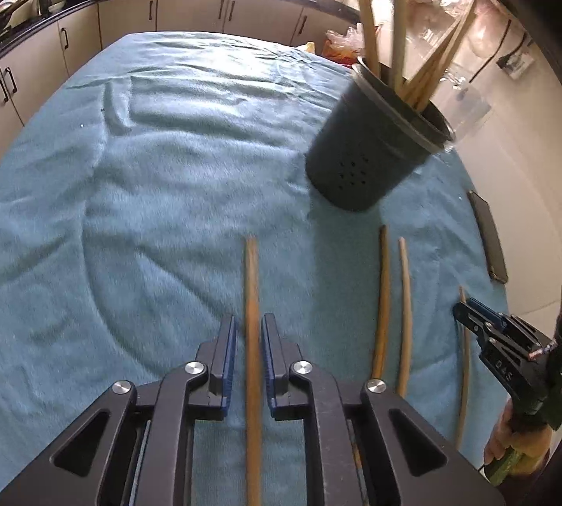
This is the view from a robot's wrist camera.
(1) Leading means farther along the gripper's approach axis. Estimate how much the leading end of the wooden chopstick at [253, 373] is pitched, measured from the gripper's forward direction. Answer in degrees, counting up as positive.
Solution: 54
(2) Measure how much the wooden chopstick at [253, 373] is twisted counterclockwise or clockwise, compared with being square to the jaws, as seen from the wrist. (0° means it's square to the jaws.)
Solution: Counterclockwise by 1 degree.
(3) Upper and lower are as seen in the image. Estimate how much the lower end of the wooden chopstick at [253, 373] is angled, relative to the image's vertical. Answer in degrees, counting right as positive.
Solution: 1
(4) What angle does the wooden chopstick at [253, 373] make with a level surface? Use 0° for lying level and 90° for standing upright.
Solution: 1 degree.
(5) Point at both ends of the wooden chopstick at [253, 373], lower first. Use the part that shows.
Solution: [254, 505] and [251, 236]
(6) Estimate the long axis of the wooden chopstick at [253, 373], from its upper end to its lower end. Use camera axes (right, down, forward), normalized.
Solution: (0.06, 0.92, -0.38)
